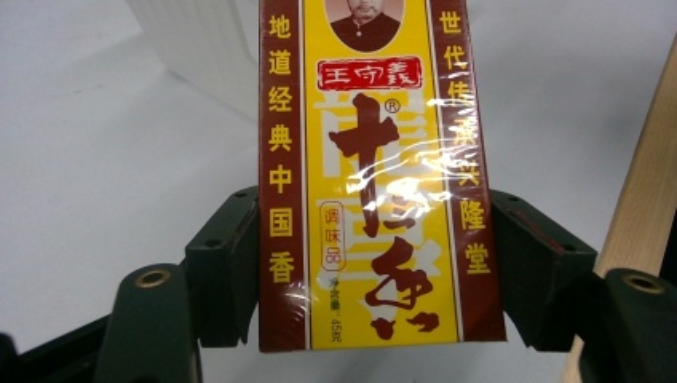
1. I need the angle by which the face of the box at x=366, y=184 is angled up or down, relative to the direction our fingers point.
28° up
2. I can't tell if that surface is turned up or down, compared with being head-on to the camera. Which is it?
up
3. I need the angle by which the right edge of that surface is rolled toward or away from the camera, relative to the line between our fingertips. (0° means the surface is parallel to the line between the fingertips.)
2° away
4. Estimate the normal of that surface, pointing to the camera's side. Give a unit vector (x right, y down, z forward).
x=0.03, y=-0.18, z=-0.98
